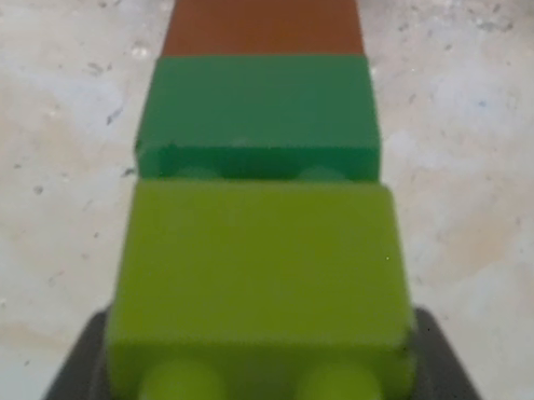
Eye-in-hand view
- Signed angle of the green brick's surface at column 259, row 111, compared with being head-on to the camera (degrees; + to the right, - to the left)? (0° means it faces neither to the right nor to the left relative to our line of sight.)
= -2
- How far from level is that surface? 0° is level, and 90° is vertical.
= 89 deg
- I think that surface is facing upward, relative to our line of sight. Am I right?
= Yes
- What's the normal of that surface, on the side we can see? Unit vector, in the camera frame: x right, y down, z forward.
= (-0.01, -0.70, -0.71)
